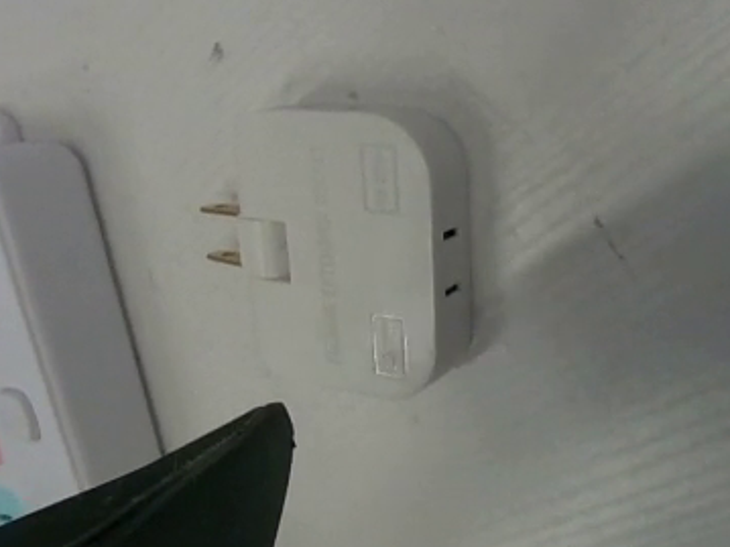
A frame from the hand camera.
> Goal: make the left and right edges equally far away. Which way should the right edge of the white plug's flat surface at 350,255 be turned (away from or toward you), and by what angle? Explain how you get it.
Normal (right, down, forward): (-0.57, 0.24, -0.79)
Result: Turn it away from me by 37°
